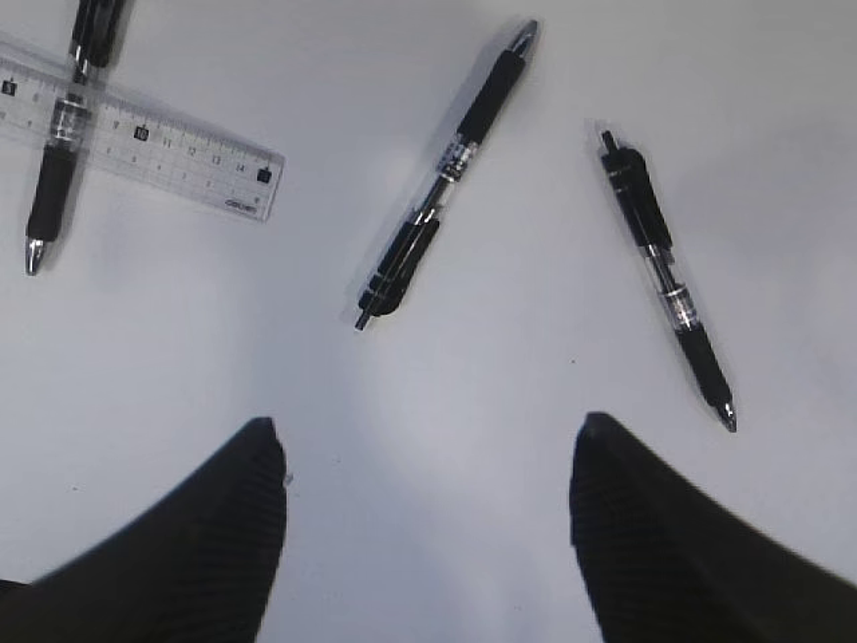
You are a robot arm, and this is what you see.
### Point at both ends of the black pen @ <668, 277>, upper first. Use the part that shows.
<609, 129> and <730, 433>

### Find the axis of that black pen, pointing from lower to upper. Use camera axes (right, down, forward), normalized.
[-0.42, -0.89, -0.20]

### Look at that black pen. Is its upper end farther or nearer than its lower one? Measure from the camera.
nearer

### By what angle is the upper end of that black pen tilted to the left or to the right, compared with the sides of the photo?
22 deg to the left

